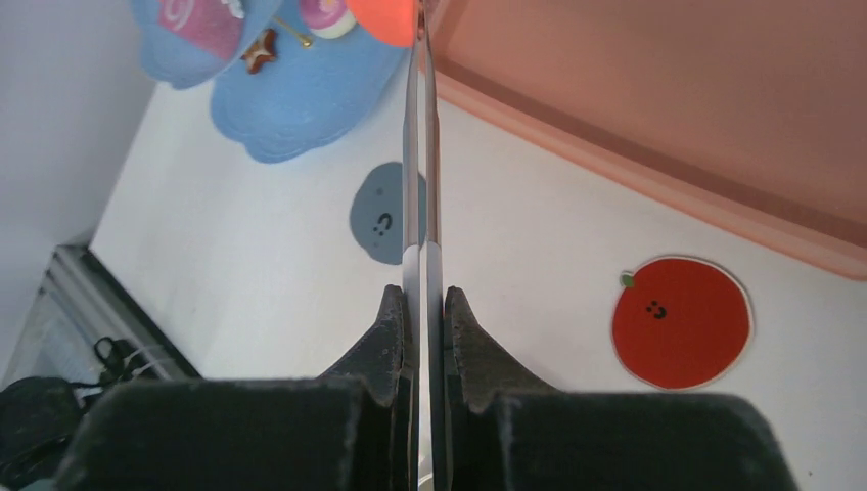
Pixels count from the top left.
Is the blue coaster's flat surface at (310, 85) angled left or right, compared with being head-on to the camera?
Left

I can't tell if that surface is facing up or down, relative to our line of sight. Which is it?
Up

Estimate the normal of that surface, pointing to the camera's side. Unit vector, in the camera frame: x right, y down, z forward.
(-0.43, -0.11, -0.89)

